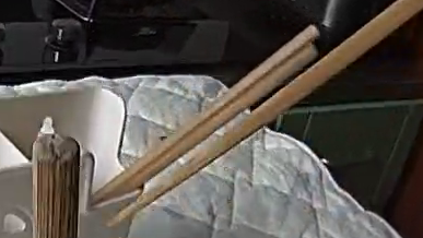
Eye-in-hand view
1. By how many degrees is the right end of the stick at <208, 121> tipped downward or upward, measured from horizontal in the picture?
37 degrees up
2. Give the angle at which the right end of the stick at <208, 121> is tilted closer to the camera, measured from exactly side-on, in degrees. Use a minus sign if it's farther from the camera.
8
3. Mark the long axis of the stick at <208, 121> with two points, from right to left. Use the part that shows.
<321, 35> and <94, 206>
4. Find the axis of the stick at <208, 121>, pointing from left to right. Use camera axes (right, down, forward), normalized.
(0.80, -0.59, -0.12)
